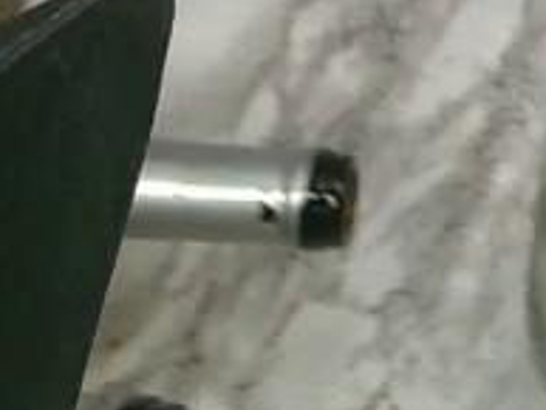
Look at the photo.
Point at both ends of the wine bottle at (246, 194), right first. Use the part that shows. (356, 199) and (132, 189)
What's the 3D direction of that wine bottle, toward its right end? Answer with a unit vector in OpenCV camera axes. x=0.97, y=0.07, z=-0.24
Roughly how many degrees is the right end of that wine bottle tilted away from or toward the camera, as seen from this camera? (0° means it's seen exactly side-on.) Toward by 16°
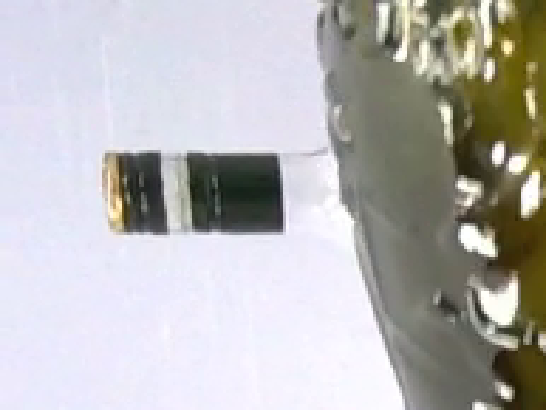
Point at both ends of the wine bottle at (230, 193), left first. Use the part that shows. (103, 196) and (346, 190)
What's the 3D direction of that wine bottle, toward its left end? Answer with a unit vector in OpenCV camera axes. x=-1.00, y=0.07, z=-0.04
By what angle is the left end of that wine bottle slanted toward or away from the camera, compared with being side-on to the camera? Toward by 1°
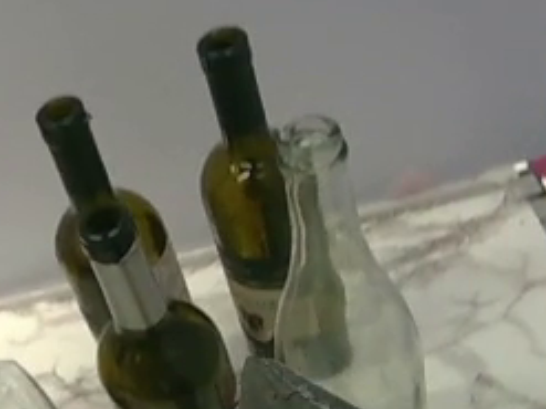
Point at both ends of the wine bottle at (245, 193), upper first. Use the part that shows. (227, 26) and (262, 357)
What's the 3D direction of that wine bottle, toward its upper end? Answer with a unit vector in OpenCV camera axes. x=-0.07, y=-0.83, z=-0.55
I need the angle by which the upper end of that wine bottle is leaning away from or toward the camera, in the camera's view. Toward by 34°
